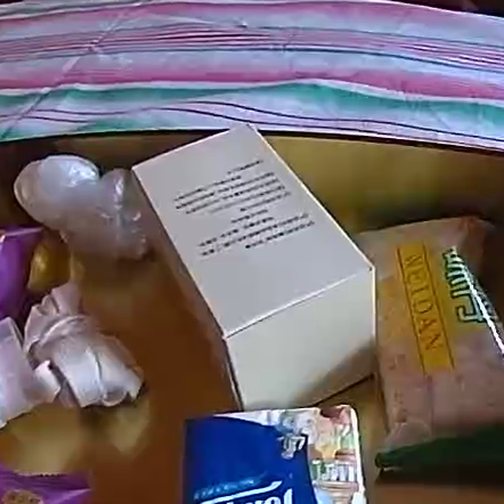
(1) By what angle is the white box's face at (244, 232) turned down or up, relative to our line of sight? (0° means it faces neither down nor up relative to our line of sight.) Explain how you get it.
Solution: Normal (right, down, forward): [-0.12, -0.72, -0.68]
Result: Up by 48 degrees.
